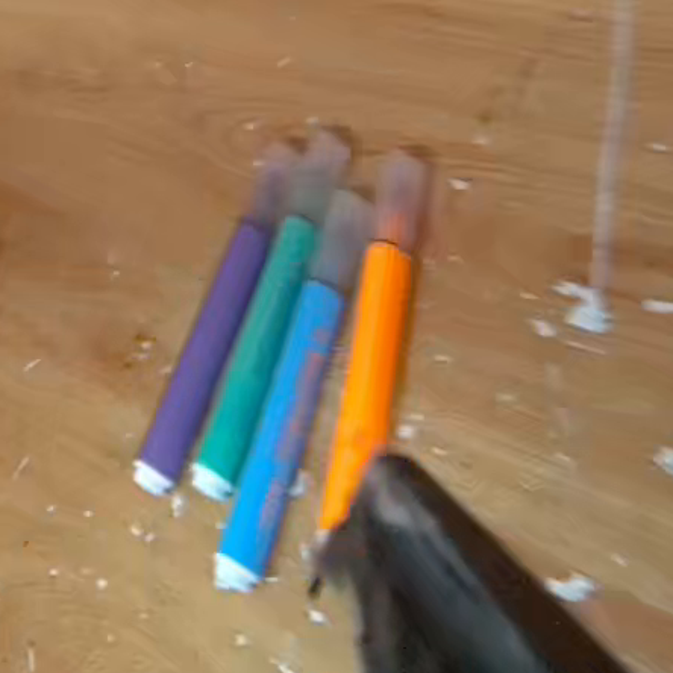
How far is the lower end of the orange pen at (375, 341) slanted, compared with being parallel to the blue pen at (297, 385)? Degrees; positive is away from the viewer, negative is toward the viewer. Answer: -3
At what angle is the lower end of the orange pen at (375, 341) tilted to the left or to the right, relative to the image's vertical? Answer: 11° left
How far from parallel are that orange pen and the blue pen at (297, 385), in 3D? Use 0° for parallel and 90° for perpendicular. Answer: 6°
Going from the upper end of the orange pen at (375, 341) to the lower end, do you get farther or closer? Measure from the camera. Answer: Closer
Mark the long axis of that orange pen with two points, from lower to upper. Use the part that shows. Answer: (337, 540) and (410, 157)
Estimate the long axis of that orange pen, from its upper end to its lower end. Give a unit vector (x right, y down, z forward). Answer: (-0.26, 0.91, -0.33)
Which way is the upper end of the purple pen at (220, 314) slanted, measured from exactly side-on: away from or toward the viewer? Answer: Away
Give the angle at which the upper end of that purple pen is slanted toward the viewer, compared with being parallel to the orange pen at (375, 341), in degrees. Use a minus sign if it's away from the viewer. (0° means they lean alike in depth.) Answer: 4
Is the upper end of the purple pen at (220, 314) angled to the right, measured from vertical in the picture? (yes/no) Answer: Yes
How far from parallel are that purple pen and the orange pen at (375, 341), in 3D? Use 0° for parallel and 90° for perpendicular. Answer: 8°
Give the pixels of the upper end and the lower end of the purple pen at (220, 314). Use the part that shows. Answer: (287, 147) and (148, 492)
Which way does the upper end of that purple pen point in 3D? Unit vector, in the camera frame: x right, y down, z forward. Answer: (0.38, -0.88, 0.28)
